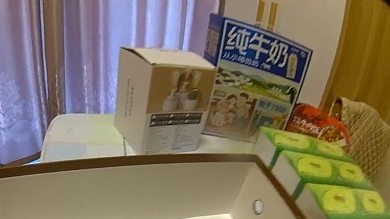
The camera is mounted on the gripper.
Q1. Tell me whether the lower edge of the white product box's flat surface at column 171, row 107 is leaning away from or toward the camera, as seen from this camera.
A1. away

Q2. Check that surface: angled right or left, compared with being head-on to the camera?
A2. right

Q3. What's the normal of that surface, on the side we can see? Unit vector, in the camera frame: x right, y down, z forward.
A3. (0.53, 0.45, -0.72)

